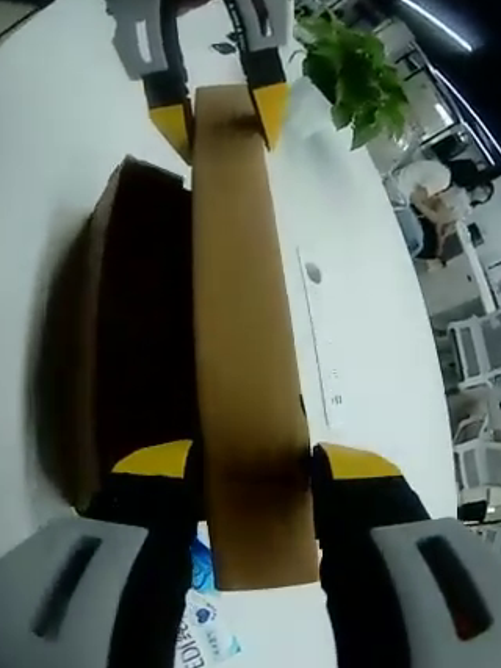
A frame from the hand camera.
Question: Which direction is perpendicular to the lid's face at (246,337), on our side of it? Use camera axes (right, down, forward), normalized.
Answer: x=0.01, y=-0.31, z=-0.95

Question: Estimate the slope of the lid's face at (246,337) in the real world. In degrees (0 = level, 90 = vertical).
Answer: 39 deg

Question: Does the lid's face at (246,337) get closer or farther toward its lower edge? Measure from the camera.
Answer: Closer

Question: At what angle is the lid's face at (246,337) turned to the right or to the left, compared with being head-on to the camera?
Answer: 0 deg

